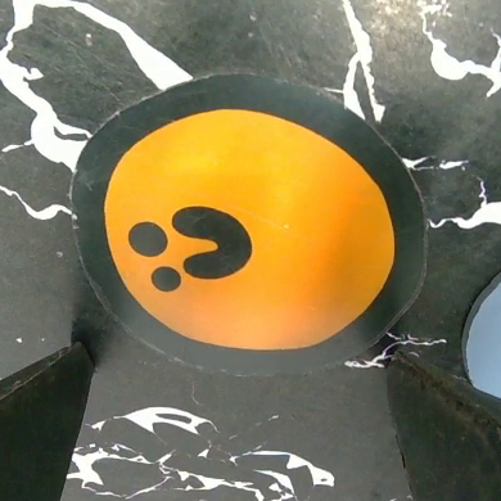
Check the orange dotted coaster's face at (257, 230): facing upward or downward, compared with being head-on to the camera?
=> down
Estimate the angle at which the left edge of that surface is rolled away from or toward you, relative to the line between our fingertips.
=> 0 degrees
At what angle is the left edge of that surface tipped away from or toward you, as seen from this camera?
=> toward by 2 degrees
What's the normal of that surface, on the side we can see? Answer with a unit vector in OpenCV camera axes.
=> (0.01, 0.45, -0.89)
